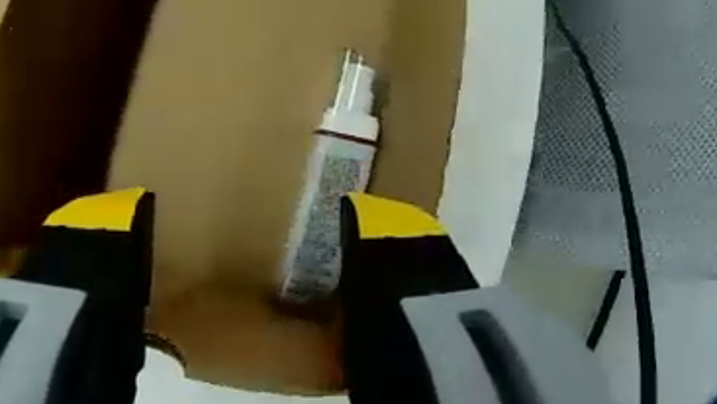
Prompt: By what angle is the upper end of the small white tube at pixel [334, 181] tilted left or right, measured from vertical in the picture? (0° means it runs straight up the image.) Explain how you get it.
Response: Ends: upper [366, 55]; lower [294, 303]
Result: Right by 16°.

